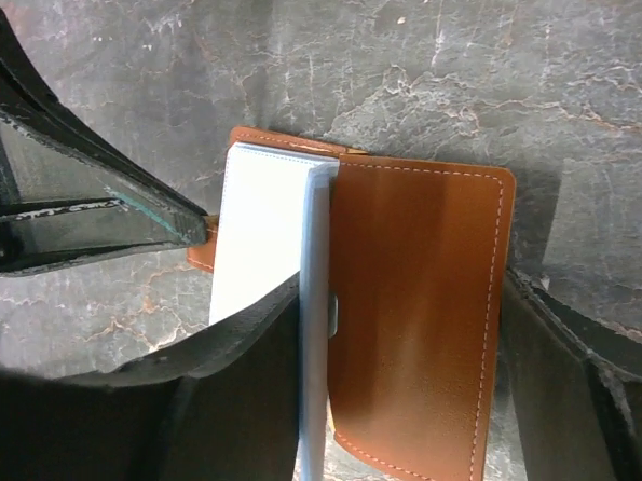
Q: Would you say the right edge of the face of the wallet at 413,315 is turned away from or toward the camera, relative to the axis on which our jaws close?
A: Toward the camera.
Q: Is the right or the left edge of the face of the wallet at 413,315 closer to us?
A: The right edge.
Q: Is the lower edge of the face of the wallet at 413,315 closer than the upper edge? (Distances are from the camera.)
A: No.
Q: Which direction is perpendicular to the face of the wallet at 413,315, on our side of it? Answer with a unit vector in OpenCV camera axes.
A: [-0.53, 0.09, -0.84]
